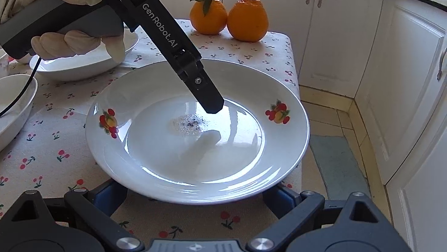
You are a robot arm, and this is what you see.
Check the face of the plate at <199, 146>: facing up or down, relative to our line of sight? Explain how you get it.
Normal (right, down, forward): [0.09, -0.73, -0.68]
Result: up
